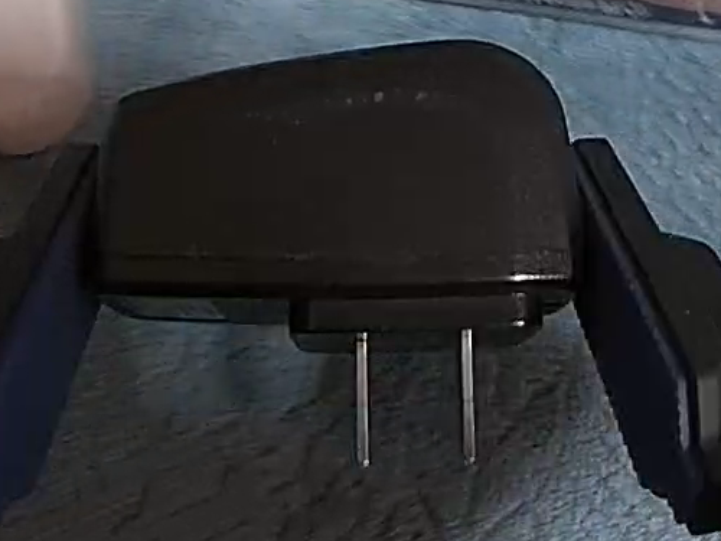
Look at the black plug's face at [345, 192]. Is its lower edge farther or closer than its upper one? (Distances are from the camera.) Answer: Closer
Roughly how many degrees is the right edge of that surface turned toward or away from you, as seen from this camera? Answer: 1° toward
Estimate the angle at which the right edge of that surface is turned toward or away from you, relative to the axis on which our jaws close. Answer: 1° toward
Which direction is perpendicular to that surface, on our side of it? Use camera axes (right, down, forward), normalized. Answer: [0.01, -0.19, -0.98]
